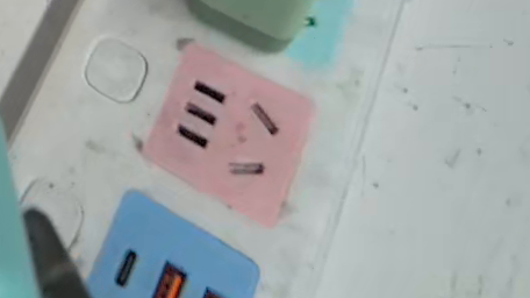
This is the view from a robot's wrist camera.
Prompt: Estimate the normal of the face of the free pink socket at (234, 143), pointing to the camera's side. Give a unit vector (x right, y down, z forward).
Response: x=0.13, y=-0.28, z=-0.95

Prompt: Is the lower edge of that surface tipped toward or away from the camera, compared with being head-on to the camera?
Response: Toward the camera.

